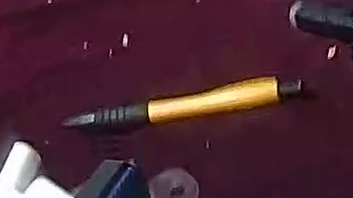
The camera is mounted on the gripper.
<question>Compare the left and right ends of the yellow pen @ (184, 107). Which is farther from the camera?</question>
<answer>left</answer>
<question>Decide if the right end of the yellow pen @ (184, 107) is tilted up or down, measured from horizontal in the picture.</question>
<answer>up</answer>
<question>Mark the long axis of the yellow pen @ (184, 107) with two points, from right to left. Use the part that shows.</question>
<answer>(304, 85) and (64, 126)</answer>
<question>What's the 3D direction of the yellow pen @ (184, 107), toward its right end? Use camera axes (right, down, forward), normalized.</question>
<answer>[0.94, -0.17, -0.31]</answer>
